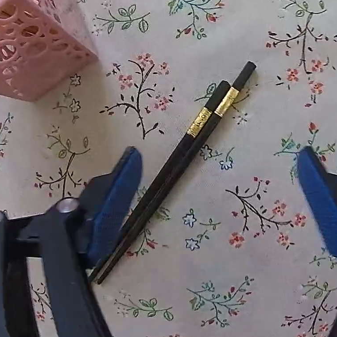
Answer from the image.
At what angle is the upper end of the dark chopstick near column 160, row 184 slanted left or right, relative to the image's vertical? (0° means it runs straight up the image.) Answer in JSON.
{"direction": "right", "degrees": 32}

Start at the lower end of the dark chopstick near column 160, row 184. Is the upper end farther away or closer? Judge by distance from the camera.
Closer

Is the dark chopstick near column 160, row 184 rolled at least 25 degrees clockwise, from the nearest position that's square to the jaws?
Yes

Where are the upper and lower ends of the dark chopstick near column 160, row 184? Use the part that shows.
column 225, row 80 and column 96, row 285

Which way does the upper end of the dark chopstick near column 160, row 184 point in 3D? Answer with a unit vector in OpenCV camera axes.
(0.52, -0.83, -0.20)

